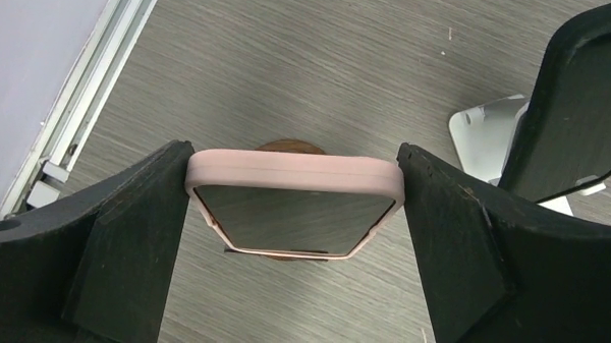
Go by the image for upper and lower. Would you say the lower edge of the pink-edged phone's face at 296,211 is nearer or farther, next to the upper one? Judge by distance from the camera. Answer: farther
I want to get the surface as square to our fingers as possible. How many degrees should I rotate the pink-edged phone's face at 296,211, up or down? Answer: turn it 10° up
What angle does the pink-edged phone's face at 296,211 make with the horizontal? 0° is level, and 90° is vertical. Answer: 68°
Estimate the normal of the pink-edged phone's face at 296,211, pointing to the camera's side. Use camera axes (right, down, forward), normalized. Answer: x=-0.05, y=0.94, z=-0.33
